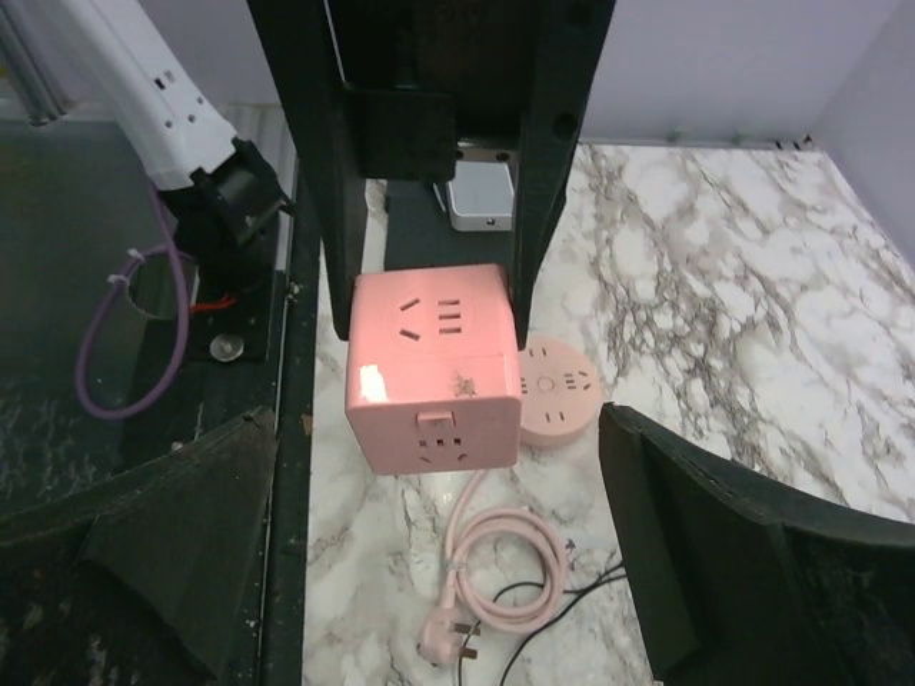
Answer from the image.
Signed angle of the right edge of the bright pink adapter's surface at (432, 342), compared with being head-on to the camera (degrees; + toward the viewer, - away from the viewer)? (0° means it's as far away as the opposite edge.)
5
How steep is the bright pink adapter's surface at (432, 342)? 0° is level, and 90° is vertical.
9 degrees
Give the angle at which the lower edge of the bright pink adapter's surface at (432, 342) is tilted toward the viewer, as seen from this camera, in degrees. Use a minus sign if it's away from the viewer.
39
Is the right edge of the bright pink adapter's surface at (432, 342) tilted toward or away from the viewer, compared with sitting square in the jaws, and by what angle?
0 degrees
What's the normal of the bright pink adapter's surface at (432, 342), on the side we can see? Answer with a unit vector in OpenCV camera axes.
x=-0.03, y=-0.62, z=-0.78
